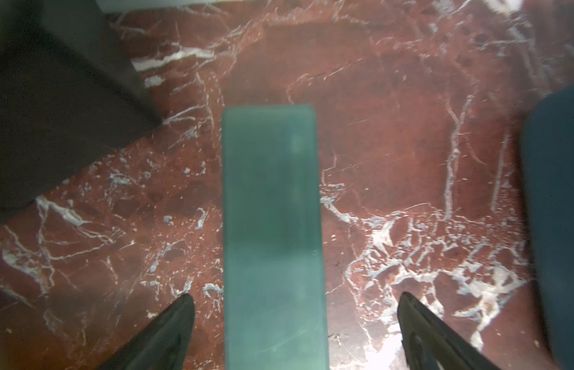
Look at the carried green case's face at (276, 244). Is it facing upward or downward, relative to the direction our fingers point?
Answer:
upward
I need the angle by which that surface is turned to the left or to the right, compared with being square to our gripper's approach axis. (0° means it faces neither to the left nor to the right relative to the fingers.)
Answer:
3 degrees to the right
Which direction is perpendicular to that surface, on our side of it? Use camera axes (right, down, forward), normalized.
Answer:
[0.00, -0.08, -1.00]
